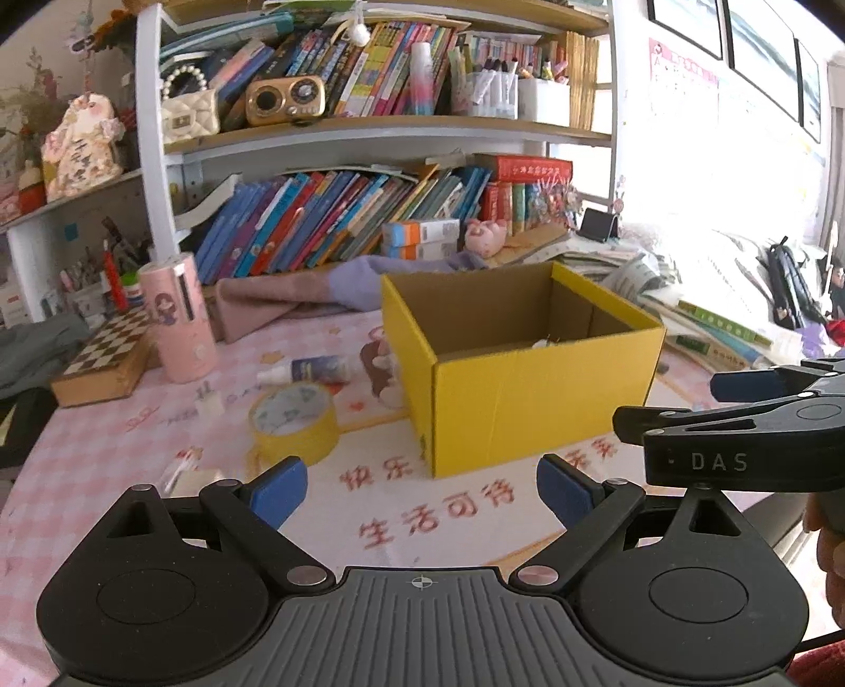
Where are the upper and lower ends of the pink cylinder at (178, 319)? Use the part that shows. (165, 258) and (195, 380)
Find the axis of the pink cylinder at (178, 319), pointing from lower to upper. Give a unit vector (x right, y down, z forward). (0.00, -0.89, -0.46)
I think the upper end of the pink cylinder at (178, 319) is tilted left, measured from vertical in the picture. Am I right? Yep.
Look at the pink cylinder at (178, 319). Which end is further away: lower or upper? The lower end.
